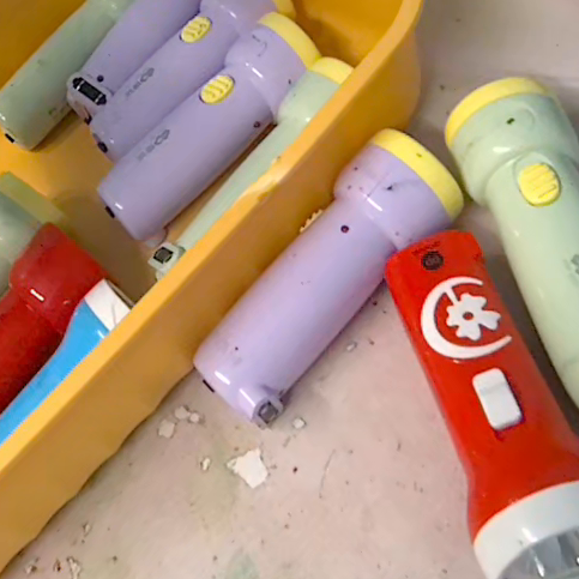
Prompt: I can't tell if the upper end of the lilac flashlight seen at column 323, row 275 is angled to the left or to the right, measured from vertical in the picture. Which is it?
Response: to the right

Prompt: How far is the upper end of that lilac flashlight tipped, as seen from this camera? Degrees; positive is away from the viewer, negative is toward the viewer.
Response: 7

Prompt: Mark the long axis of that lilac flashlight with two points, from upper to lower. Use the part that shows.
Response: column 423, row 147 and column 223, row 402

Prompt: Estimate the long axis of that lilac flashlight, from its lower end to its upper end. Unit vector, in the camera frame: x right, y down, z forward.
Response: x=0.65, y=-0.76, z=0.08

